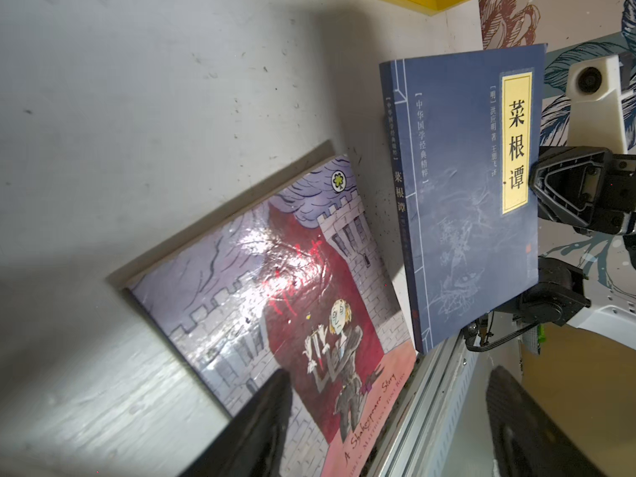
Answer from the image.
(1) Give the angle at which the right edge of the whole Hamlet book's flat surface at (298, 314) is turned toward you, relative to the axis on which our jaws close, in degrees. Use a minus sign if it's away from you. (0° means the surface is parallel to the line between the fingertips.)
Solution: -54
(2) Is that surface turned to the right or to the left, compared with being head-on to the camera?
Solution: Right
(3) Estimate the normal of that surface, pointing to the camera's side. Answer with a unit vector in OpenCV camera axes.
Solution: [0.66, 0.05, -0.75]
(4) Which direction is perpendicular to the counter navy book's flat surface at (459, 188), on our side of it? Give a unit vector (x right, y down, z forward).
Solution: [0.29, 0.30, -0.91]
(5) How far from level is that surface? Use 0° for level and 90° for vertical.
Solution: 31°
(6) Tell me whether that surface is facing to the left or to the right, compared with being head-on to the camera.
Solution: Right
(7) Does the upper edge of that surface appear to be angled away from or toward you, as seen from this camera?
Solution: Toward
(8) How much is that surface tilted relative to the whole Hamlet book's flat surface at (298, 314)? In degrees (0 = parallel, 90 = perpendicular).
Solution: 27°
